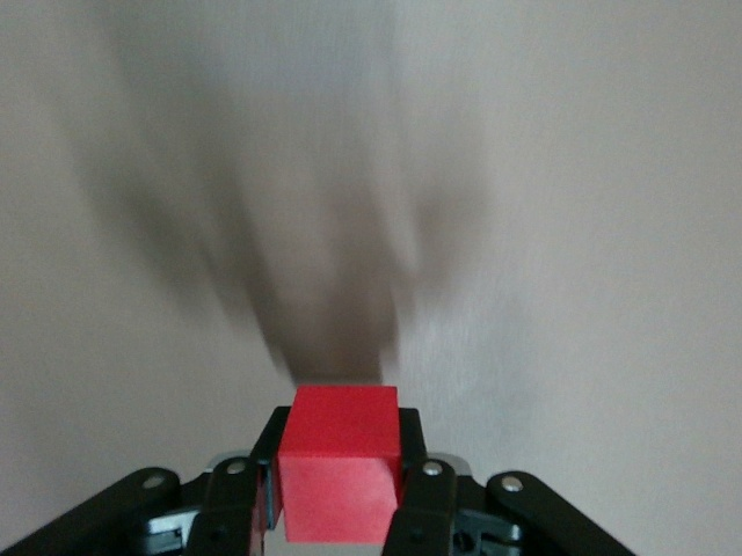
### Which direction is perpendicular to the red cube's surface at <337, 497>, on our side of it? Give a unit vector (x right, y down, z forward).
[-0.01, 0.32, -0.95]

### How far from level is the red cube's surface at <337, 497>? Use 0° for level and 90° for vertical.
2 deg

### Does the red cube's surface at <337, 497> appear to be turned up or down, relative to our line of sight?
down

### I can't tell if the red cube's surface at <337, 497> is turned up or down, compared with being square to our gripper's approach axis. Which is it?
down

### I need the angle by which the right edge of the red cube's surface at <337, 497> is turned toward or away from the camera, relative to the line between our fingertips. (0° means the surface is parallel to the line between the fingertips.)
1 deg toward

